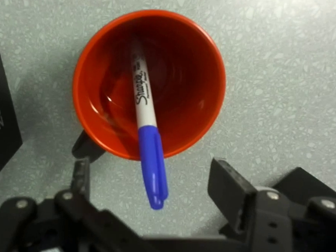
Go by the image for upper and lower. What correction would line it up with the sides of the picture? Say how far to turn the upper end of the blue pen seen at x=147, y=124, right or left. Turn it right by 7 deg
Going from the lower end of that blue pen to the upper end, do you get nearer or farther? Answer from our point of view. Farther
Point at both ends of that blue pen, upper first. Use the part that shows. x=136, y=39 and x=157, y=209
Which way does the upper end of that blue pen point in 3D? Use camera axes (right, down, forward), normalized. (-0.14, -0.84, 0.52)
